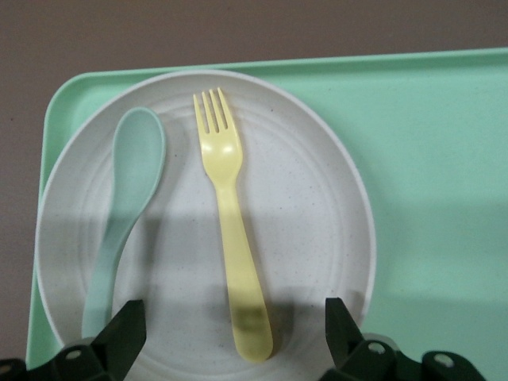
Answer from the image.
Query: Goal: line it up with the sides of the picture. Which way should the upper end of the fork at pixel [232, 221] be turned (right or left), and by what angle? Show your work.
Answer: Ends: upper [208, 89]; lower [258, 362]
Result: turn it right by 10°
